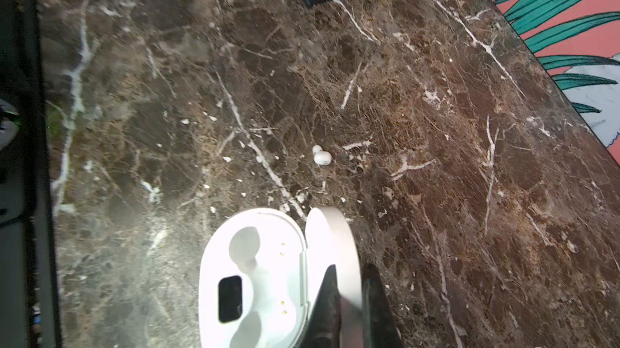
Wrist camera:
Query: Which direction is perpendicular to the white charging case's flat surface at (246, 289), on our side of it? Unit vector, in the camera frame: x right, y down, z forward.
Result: x=0.28, y=-0.01, z=-0.96
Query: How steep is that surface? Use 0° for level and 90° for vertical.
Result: 20°.
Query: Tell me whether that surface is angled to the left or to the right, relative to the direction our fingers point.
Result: To the right.
